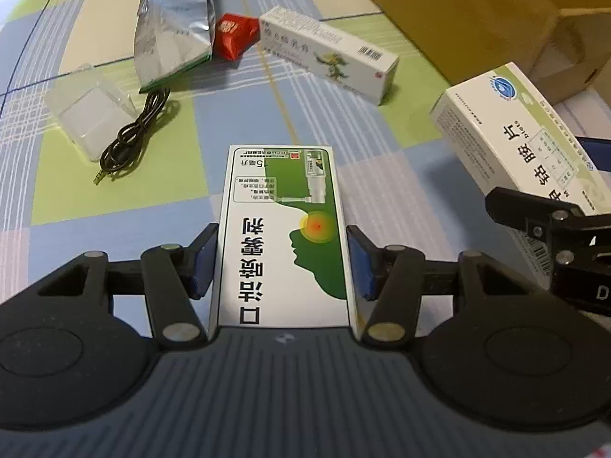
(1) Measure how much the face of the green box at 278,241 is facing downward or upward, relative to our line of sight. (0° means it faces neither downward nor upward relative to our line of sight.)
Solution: 29° upward.
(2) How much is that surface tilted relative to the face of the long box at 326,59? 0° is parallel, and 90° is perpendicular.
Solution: 80°.
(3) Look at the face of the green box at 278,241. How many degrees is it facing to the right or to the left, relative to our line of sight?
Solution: 1° to the right.
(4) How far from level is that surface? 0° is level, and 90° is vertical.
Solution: 10°.
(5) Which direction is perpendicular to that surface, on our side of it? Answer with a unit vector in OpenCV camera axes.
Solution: (0.08, -0.52, -0.85)
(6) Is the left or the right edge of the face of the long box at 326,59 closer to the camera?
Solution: The right edge.
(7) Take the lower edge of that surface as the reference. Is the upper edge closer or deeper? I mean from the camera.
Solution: Closer.
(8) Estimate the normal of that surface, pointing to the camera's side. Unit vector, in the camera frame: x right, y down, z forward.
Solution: (-0.57, 0.75, -0.32)
